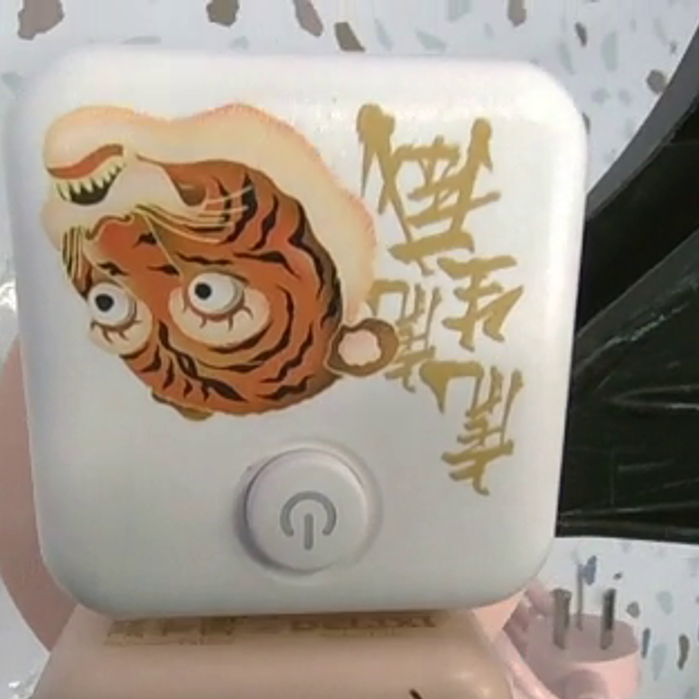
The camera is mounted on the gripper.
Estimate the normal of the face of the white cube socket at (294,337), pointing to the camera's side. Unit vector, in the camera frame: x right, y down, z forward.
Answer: x=0.11, y=0.05, z=-0.99
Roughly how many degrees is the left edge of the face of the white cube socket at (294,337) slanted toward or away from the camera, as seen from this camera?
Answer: 3 degrees toward
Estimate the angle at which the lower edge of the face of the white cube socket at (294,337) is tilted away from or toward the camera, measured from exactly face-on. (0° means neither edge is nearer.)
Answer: 2 degrees away
